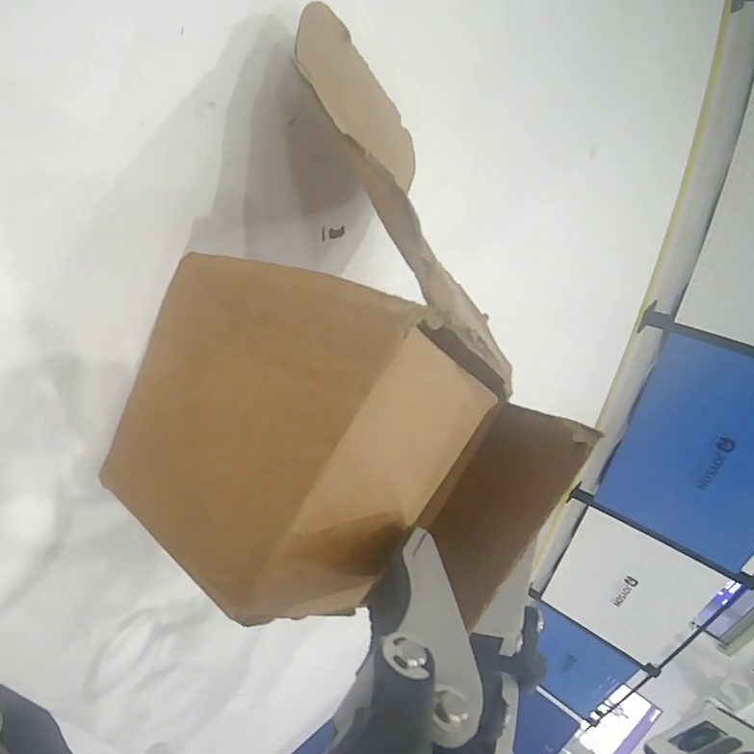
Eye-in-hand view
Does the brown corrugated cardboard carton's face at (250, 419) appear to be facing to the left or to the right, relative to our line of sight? To the left.
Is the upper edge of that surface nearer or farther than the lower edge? Farther.
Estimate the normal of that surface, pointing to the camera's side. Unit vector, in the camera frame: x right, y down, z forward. (-0.39, -0.25, -0.89)
